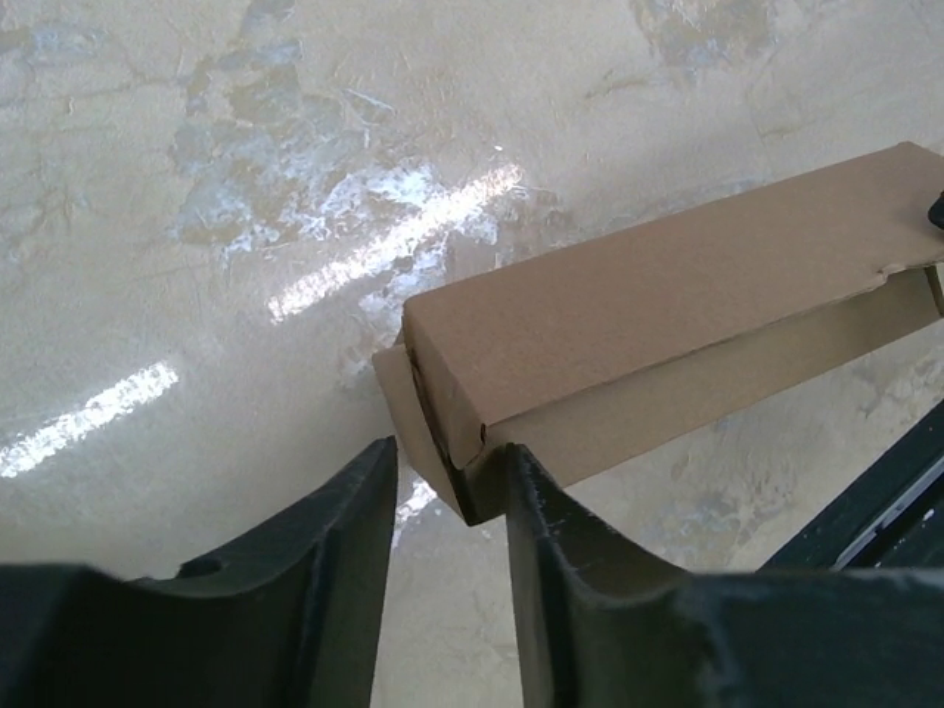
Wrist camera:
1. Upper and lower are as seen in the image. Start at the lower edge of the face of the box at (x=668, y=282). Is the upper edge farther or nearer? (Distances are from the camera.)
Farther.
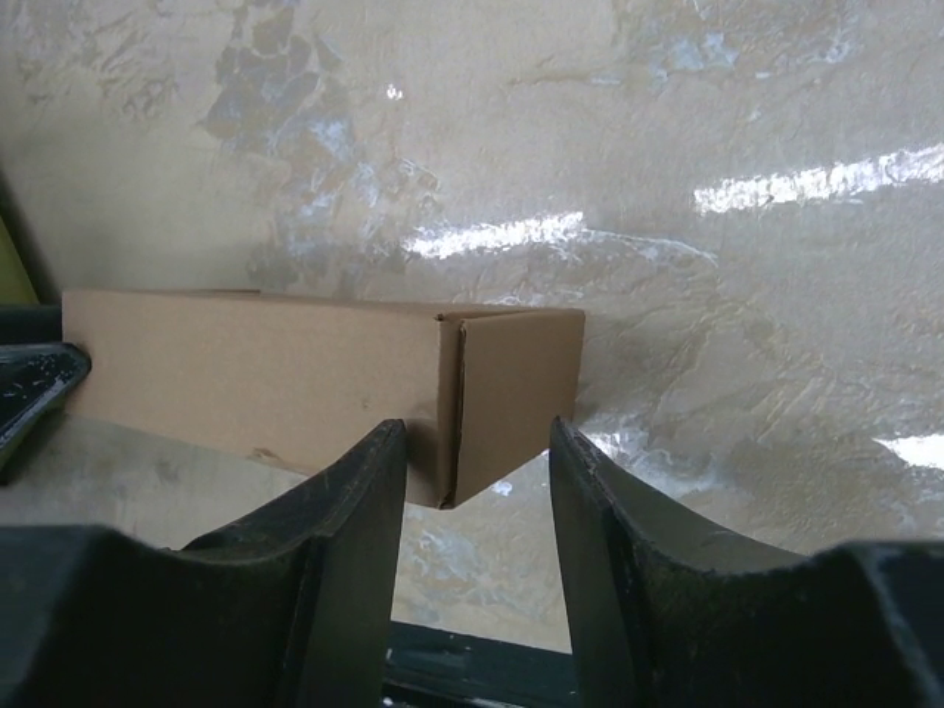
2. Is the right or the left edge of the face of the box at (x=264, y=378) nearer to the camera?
The right edge.
